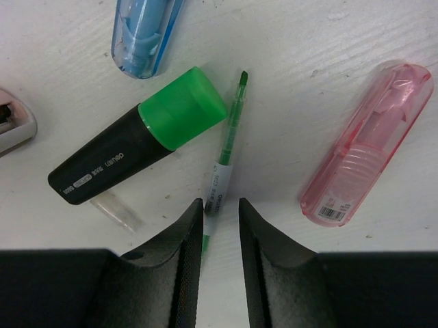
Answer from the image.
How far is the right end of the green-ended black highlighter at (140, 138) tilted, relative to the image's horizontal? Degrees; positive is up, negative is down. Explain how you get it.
Ends: right (213, 87); left (59, 195)
Result: 35

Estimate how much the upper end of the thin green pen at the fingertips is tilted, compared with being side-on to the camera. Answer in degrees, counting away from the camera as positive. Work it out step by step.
Ends: upper (245, 71); lower (202, 254)
Axis, lower to upper (right, down, forward): [0.20, -0.89, -0.41]
Result: -27

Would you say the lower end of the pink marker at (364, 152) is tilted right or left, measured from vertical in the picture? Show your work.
Ends: lower (319, 225); upper (417, 65)
Result: left

